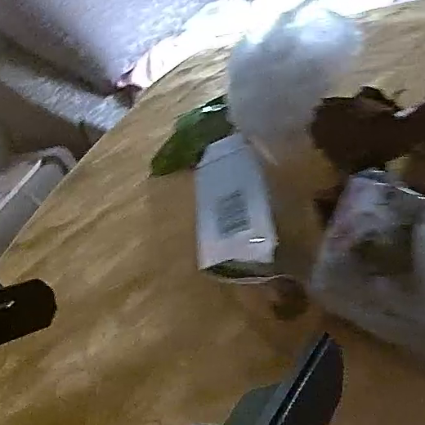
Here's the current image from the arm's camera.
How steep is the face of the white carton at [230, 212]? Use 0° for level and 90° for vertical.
2°
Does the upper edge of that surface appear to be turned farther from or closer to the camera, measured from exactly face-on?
farther
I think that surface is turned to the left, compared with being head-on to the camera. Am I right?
yes
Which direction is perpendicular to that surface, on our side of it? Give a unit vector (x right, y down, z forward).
(-0.44, -0.74, -0.50)
